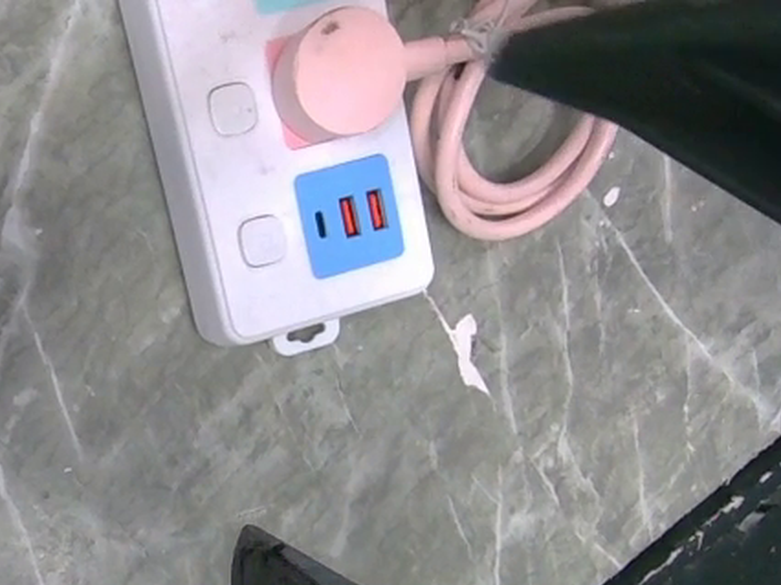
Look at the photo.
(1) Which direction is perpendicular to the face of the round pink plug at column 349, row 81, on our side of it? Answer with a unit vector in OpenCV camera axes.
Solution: (0.57, 0.05, -0.82)
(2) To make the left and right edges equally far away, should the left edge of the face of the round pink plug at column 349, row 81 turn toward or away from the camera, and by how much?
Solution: turn it 32° away from the camera
